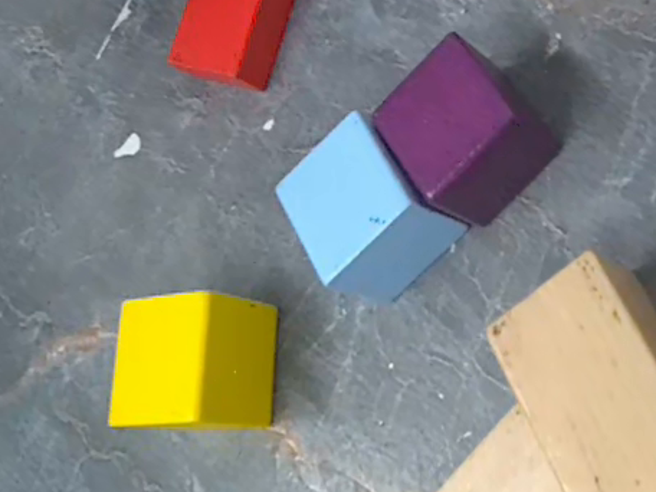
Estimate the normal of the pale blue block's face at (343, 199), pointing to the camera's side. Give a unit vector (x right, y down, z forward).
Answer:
[-0.59, -0.16, -0.79]
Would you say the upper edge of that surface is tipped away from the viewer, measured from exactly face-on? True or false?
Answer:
True
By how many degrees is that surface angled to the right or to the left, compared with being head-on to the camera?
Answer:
Left by 36°
